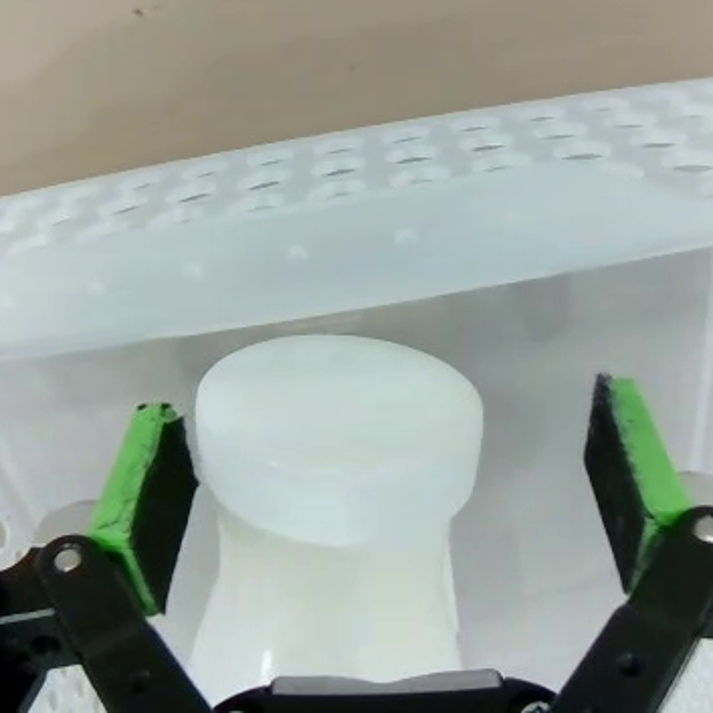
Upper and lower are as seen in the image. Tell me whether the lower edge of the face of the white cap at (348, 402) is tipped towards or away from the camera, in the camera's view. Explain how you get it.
Normal (right, down, forward): x=-0.03, y=-0.75, z=-0.66
Result: Towards
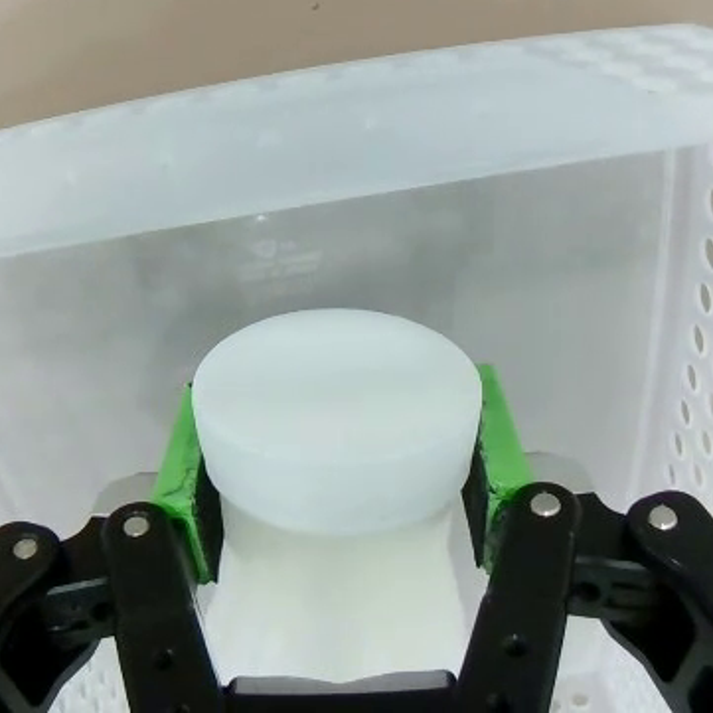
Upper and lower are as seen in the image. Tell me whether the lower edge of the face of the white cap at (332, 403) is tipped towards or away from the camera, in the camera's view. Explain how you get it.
Normal (right, down, forward): x=0.01, y=-0.68, z=-0.73
Result: Towards
